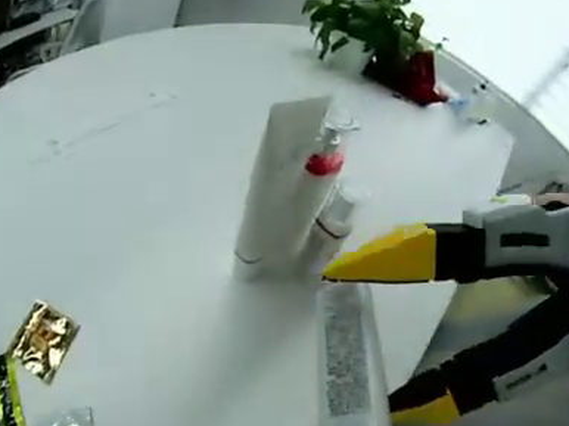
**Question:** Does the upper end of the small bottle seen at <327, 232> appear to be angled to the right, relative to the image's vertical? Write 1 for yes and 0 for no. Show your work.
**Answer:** Ends: upper <350, 189>; lower <306, 276>
Result: 1

